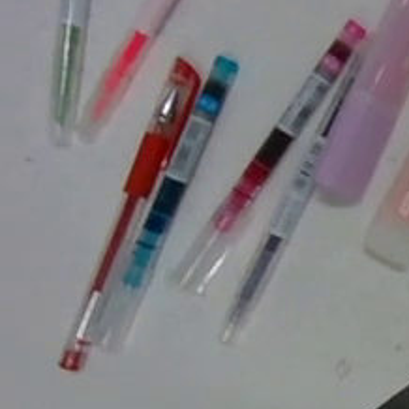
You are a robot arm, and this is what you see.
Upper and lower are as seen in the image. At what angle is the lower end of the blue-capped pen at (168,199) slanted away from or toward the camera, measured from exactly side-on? 10 degrees away
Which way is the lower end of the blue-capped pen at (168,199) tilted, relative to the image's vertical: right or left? Left
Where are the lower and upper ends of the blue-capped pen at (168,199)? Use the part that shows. (104,348) and (229,57)
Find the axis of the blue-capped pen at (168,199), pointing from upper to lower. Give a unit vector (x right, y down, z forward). (-0.37, 0.92, 0.15)
